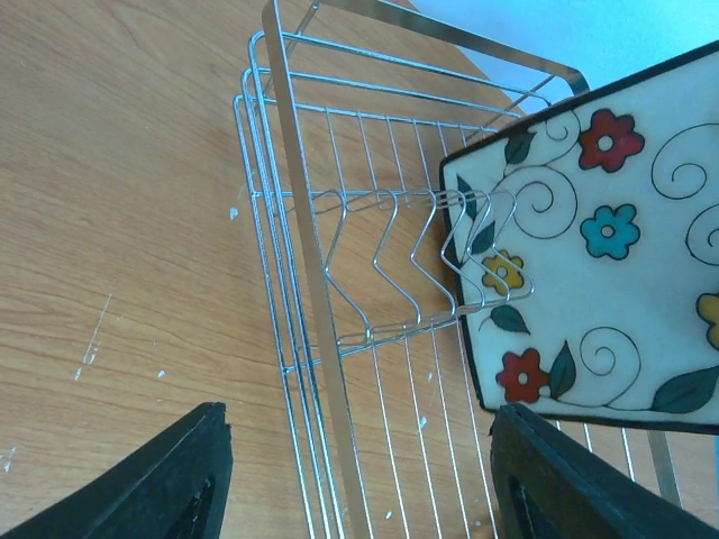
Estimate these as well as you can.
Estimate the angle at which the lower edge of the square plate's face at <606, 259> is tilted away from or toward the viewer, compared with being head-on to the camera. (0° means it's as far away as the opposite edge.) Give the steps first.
Normal (right, down, forward): x=-0.75, y=0.08, z=-0.66
Result: 4° away from the viewer

